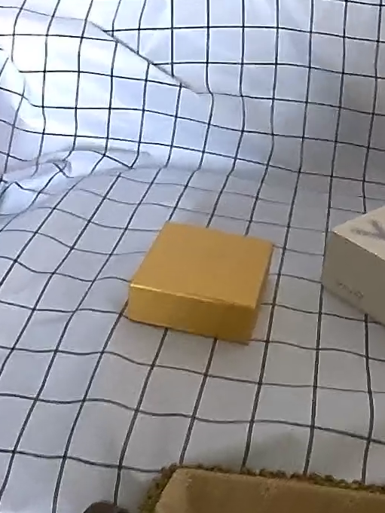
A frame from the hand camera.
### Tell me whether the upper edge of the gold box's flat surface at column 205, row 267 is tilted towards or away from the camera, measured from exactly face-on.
away

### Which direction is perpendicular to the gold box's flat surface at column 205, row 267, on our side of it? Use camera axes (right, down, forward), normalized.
x=0.06, y=-0.80, z=-0.59

